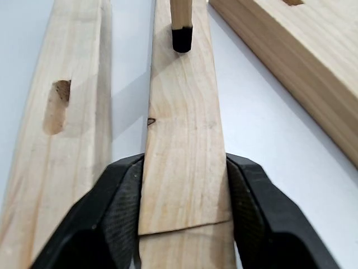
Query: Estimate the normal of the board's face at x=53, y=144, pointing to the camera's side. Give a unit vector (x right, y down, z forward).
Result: x=0.00, y=-0.45, z=-0.89
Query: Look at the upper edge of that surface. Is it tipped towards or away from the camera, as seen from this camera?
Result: away from the camera
